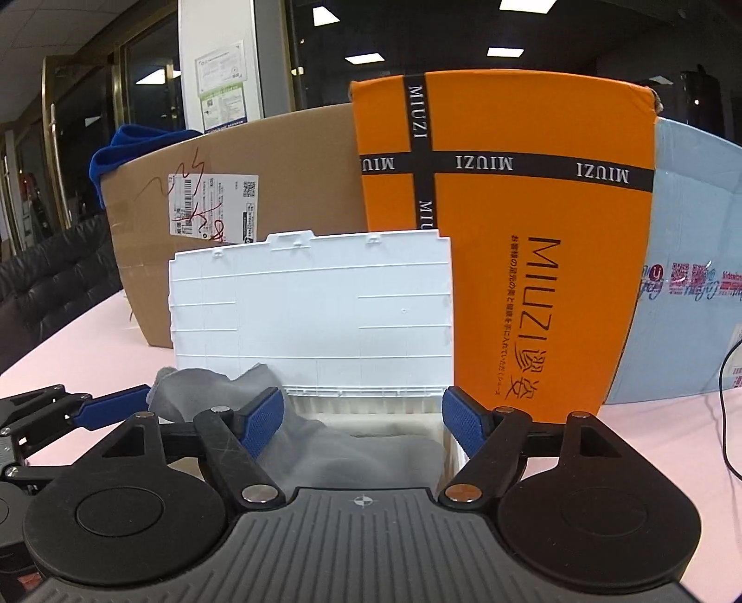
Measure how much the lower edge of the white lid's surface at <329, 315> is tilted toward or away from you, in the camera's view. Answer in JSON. {"direction": "away", "degrees": 4}
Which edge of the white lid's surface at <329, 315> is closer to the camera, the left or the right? the right edge
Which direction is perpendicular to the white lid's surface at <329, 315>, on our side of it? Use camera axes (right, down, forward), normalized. (-0.13, 0.03, -0.99)
